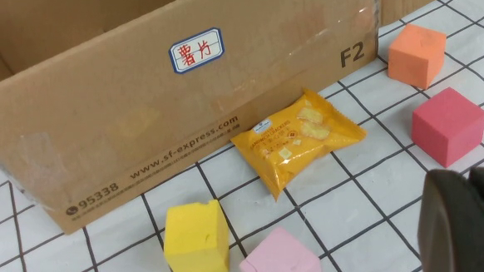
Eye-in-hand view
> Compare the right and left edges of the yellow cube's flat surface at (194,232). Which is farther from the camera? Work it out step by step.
Normal (right, down, forward): [-0.22, -0.63, -0.75]
Result: the left edge
